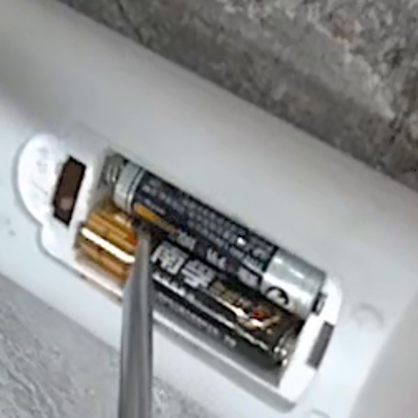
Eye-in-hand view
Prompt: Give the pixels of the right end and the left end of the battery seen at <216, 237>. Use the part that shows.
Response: <317, 300> and <114, 174>

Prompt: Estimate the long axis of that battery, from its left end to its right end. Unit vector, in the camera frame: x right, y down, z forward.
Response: x=0.79, y=0.45, z=-0.42

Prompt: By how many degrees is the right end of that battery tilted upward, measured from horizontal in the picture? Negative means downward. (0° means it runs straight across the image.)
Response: -32

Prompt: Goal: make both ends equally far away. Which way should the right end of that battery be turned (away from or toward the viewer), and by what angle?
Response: turn it 24 deg away from the viewer

